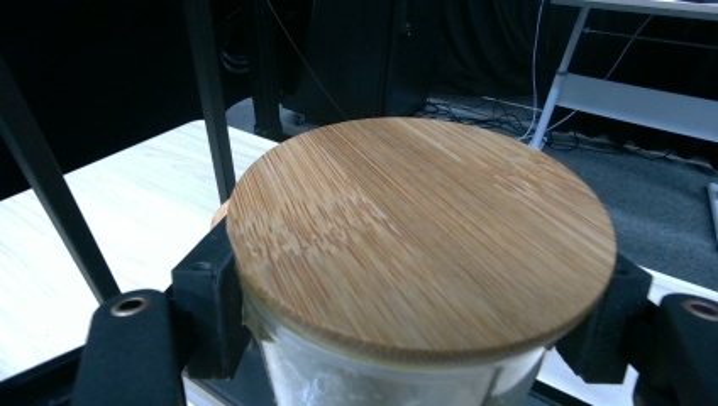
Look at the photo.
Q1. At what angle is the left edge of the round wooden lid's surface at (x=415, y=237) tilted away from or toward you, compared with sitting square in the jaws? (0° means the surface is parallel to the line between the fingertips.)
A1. 0°.

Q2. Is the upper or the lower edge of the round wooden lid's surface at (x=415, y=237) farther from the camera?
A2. Upper.

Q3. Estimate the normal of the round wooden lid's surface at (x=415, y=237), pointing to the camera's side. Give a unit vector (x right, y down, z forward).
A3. (0.00, -0.78, -0.63)

